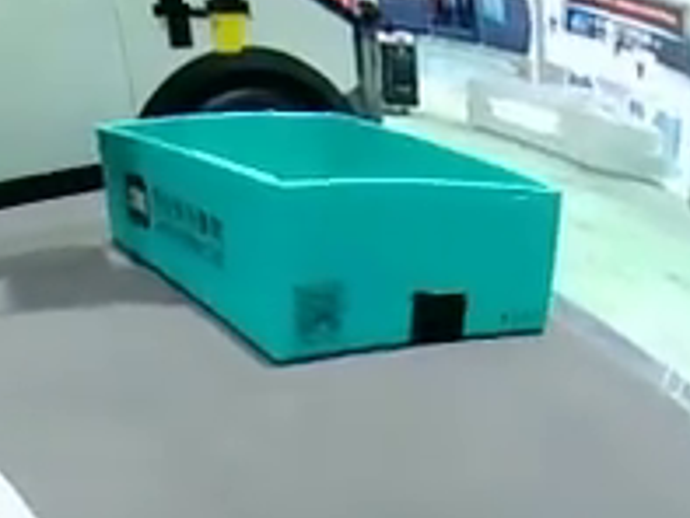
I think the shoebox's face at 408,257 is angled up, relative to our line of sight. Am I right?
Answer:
Nope.
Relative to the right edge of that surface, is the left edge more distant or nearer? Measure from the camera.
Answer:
Nearer.
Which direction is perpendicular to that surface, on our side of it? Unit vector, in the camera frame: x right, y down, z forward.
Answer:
x=0.56, y=0.29, z=-0.78
